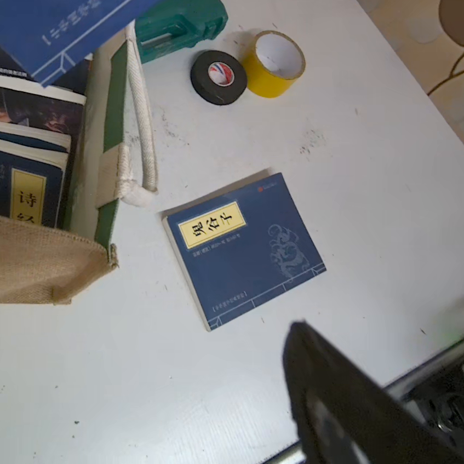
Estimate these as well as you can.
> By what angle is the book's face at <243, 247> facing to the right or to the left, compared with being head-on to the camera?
30 deg right
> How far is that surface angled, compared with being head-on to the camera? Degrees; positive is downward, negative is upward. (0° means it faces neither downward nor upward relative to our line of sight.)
-13
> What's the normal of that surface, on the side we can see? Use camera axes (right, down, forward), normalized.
[0.47, -0.22, -0.85]
